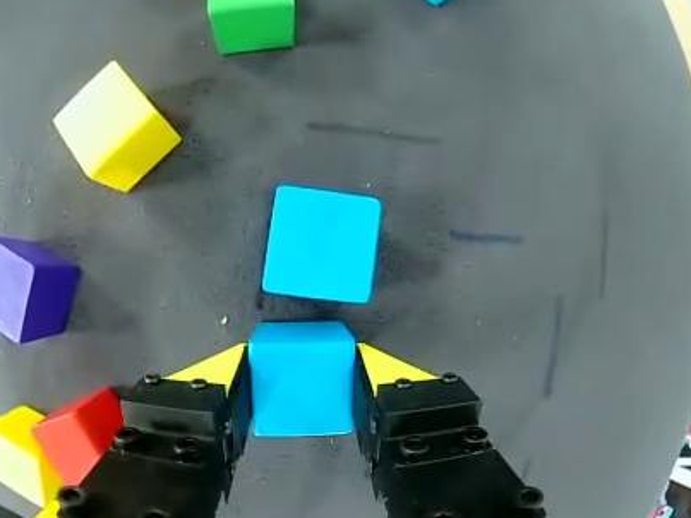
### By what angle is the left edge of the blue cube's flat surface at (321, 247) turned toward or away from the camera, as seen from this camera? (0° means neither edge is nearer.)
4° toward

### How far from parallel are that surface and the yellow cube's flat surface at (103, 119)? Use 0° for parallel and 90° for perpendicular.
2°

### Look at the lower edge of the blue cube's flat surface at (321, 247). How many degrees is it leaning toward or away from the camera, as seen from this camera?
2° toward

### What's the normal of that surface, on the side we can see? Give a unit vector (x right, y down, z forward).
x=0.13, y=0.00, z=-0.99

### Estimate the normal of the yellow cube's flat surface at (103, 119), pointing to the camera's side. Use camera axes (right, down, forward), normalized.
x=0.15, y=0.02, z=-0.99

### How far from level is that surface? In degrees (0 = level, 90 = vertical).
1°

